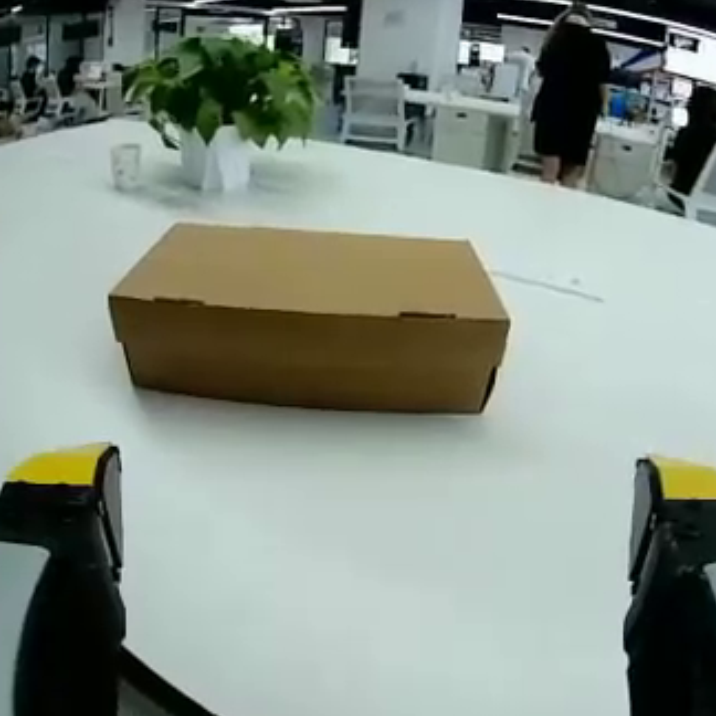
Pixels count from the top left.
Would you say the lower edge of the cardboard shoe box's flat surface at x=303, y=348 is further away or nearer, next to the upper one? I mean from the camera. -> Further away
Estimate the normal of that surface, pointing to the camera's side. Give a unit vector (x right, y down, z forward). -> [-0.02, 0.62, -0.78]
